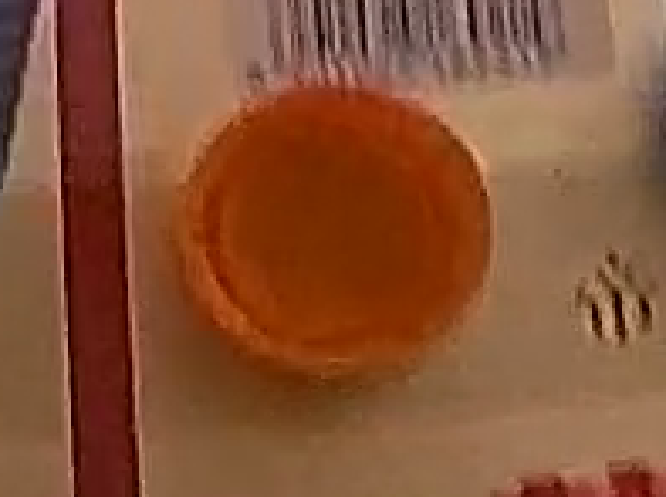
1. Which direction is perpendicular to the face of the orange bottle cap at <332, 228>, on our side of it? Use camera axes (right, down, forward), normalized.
x=0.07, y=0.10, z=-0.99
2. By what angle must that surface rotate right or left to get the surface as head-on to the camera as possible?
Turn it 4° left
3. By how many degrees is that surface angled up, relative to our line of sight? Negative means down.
-5
